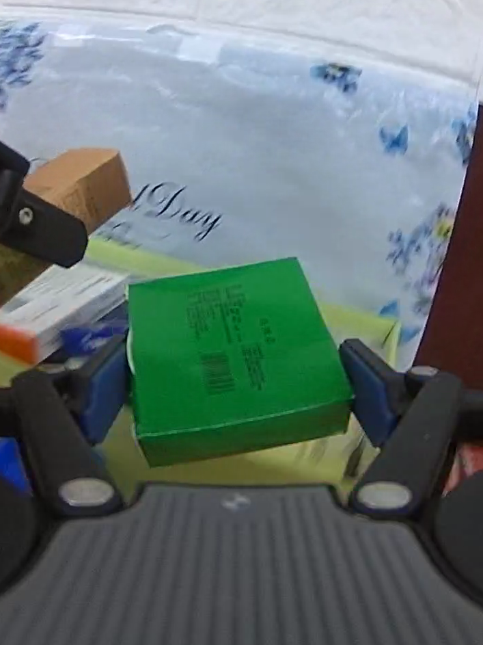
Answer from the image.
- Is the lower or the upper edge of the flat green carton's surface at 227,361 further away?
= the upper edge
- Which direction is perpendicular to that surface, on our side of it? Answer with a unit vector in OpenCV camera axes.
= x=-0.02, y=-0.64, z=-0.77
